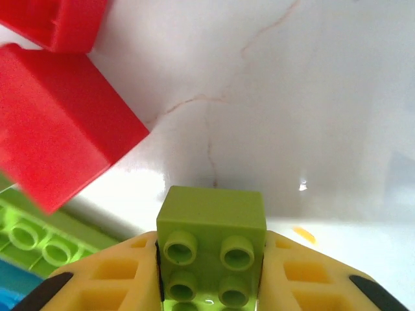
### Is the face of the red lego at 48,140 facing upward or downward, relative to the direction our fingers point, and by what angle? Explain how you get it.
Normal (right, down, forward): (-0.11, 0.36, -0.93)
Fingers: (0.01, -0.45, 0.89)
Result: upward by 6 degrees

